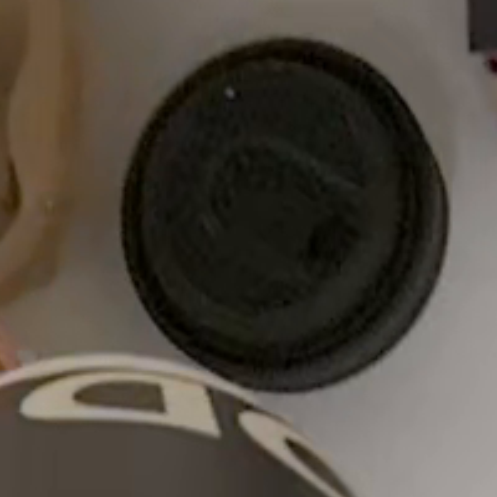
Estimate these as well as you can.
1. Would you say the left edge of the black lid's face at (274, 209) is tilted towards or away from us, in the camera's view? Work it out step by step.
Normal (right, down, forward): [-0.25, -0.22, -0.94]
Result: away
